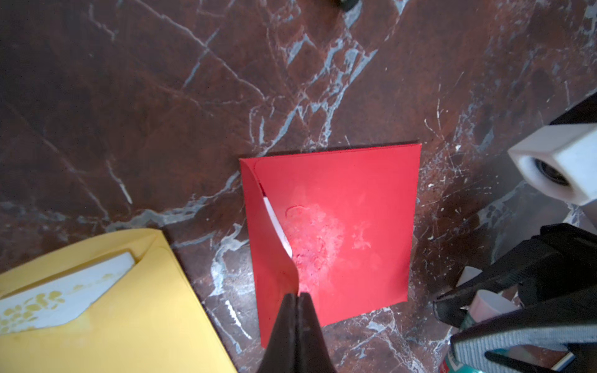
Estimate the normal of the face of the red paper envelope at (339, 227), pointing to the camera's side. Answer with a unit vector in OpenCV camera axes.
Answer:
(0.27, 0.21, -0.94)
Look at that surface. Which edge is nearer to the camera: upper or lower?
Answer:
upper
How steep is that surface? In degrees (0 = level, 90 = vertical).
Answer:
1 degree
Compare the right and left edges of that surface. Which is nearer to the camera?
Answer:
left
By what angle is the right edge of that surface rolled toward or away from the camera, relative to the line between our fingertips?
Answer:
away by 16 degrees
